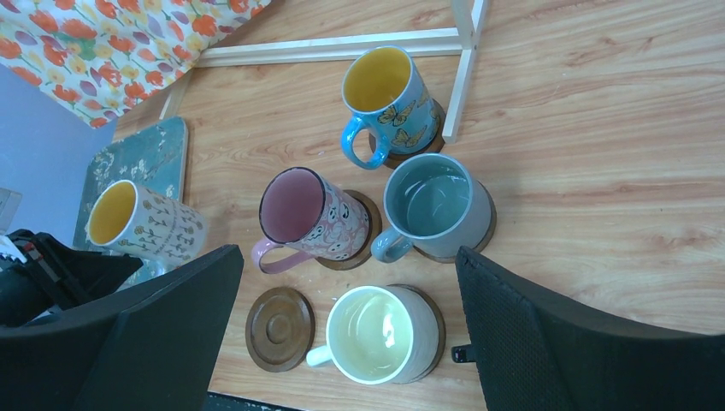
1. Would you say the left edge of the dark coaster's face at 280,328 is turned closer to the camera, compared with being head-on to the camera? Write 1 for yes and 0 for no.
0
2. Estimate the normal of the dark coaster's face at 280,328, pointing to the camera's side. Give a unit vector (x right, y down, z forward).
(-0.43, -0.28, -0.86)
